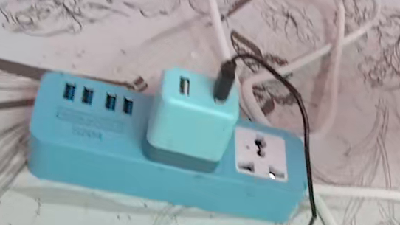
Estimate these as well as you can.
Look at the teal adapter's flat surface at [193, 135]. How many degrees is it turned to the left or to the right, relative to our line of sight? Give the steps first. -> Normal (right, down, forward): x=-0.04, y=0.68, z=-0.73
Result: Left by 4°
